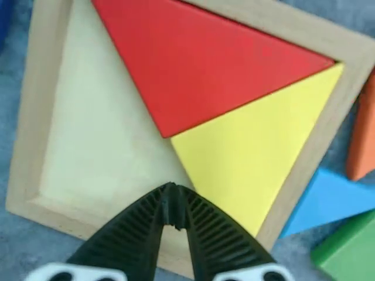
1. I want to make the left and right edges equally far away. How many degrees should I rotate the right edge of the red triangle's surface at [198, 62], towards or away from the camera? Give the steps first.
Normal (right, down, forward): (-0.11, 0.27, -0.96)
Result: turn it 4 deg away from the camera
